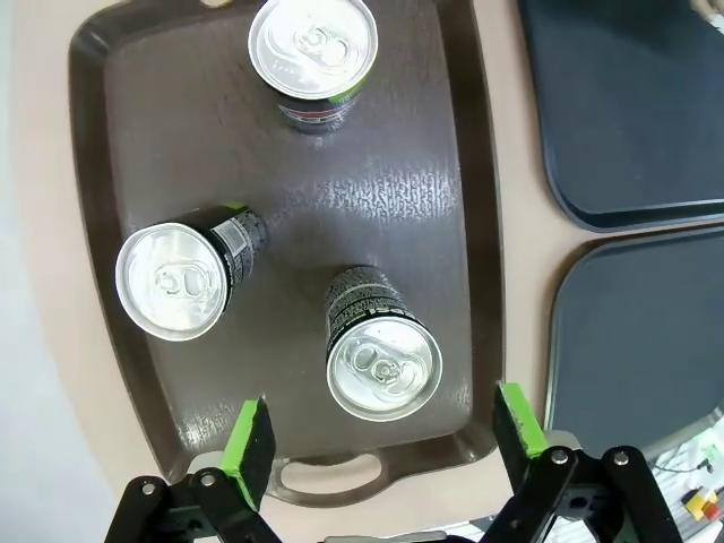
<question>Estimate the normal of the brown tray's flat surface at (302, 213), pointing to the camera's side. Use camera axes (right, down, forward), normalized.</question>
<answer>[0.09, 0.22, -0.97]</answer>
